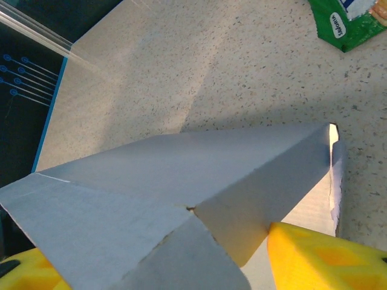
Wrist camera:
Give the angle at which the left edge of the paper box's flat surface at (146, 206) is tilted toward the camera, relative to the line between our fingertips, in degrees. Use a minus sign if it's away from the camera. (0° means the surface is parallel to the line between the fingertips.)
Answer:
-11
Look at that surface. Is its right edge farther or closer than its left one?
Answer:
Closer
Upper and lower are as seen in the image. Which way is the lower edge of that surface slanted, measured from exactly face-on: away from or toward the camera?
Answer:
Toward
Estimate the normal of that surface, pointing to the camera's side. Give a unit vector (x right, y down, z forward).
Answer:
x=-0.20, y=-0.96, z=-0.18
